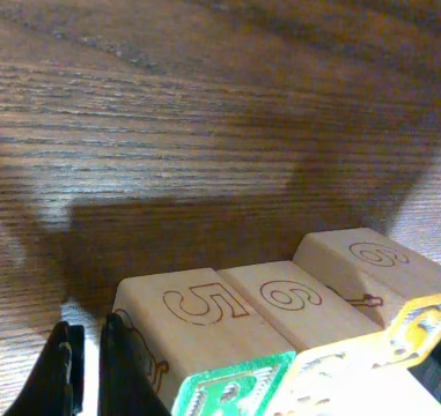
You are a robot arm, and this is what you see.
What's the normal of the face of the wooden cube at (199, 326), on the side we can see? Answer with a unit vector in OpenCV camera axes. (0.26, -0.87, -0.41)
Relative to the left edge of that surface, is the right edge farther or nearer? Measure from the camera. farther
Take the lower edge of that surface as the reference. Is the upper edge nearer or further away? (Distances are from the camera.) further away
